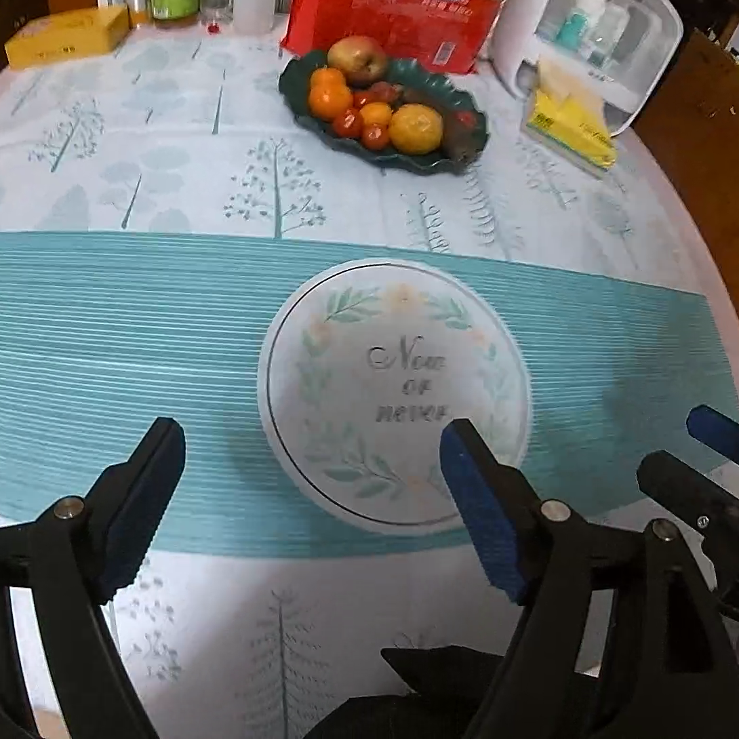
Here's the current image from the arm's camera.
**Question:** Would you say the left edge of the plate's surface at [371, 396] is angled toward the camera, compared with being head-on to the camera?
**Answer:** yes

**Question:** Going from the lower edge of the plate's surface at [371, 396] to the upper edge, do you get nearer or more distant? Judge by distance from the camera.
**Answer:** more distant

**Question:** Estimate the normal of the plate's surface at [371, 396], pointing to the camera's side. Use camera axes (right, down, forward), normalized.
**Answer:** x=0.26, y=-0.37, z=-0.90

